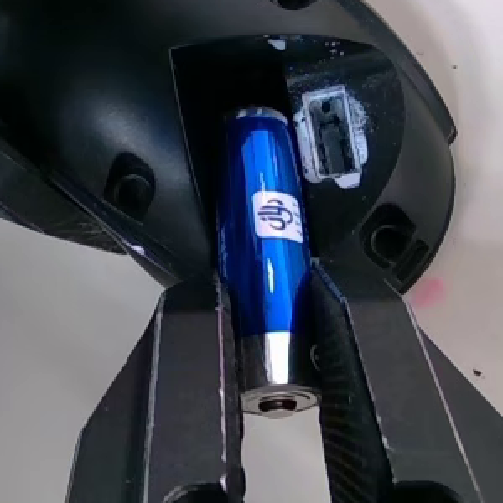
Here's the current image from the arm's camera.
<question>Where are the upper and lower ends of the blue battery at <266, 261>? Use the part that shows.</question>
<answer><257, 107> and <275, 416></answer>
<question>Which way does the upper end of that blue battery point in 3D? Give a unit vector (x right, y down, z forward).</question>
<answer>x=-0.04, y=-0.90, z=0.43</answer>
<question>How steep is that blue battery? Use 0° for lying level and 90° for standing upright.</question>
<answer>13°</answer>
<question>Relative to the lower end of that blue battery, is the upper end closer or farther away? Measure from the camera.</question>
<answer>farther away</answer>
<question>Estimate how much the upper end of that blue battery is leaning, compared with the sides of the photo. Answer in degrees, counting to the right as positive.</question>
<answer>-3</answer>
